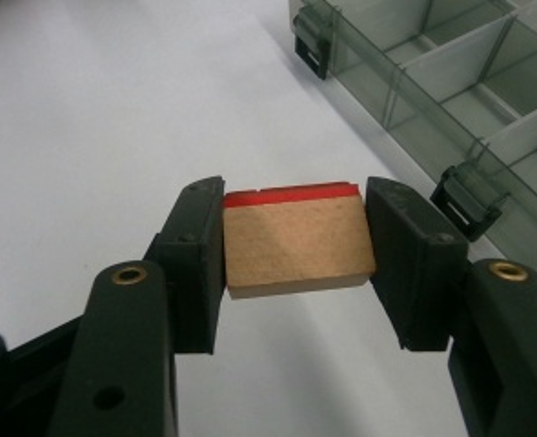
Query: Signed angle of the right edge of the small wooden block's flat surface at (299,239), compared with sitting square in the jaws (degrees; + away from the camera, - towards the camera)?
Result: -1
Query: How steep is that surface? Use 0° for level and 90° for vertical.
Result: 9°
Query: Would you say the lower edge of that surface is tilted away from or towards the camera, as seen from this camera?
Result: towards
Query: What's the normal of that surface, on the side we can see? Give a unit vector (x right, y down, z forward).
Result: [-0.01, -0.33, -0.94]
